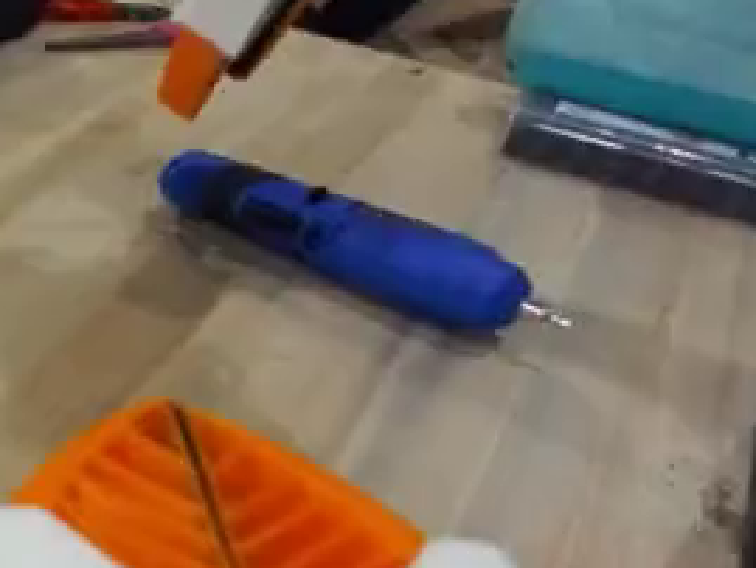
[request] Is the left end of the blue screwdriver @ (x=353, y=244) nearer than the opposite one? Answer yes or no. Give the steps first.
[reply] Ends: left (x=163, y=170); right (x=566, y=328)
Axis, right to left (right, down, forward): (-0.88, -0.41, 0.23)
Result: No
